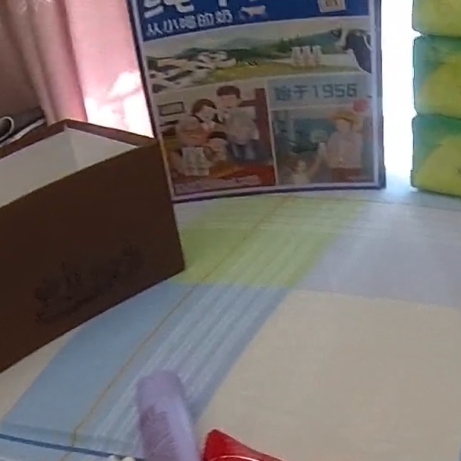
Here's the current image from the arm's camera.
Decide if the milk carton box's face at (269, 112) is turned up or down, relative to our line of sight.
down
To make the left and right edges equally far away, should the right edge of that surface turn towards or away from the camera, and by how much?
turn it away from the camera by 8 degrees
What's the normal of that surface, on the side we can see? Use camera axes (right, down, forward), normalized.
x=-0.18, y=0.45, z=-0.88
